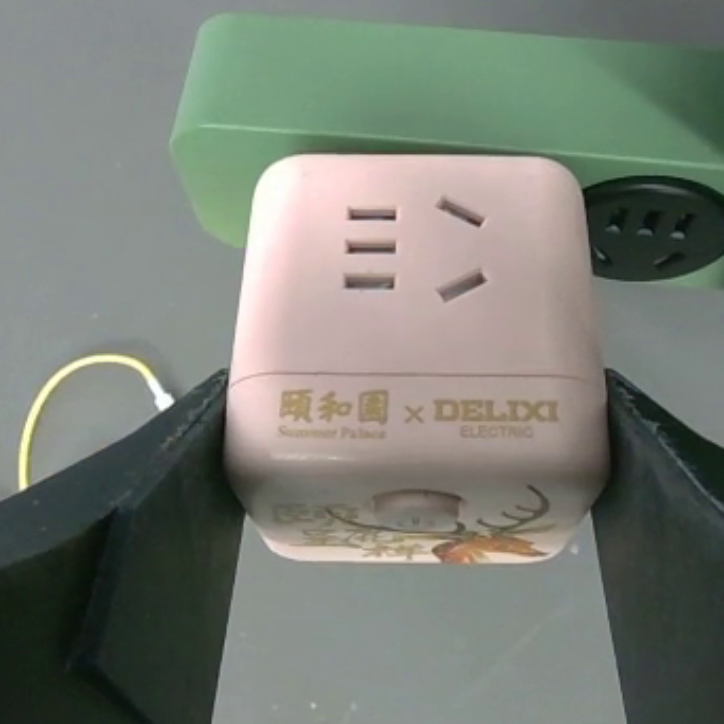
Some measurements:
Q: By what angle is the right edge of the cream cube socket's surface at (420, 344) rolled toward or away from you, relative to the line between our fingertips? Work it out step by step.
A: Normal (right, down, forward): x=-0.04, y=-0.42, z=-0.91
Line between the fingertips: x=1.00, y=0.00, z=-0.09
Result: Away from me by 2°.
